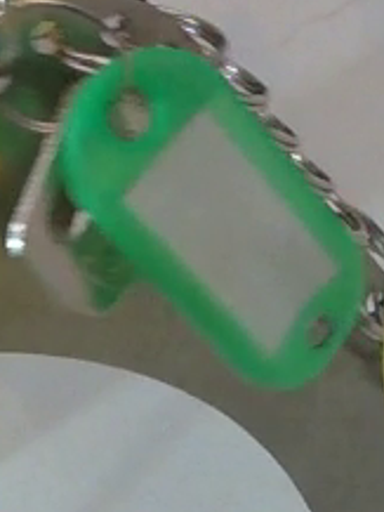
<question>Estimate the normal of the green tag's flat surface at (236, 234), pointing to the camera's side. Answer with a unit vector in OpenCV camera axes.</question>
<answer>[0.35, 0.12, -0.93]</answer>
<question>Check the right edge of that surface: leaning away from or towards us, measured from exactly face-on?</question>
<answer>Away.</answer>
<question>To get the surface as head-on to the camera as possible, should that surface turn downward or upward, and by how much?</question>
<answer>Turn it up by 6°.</answer>
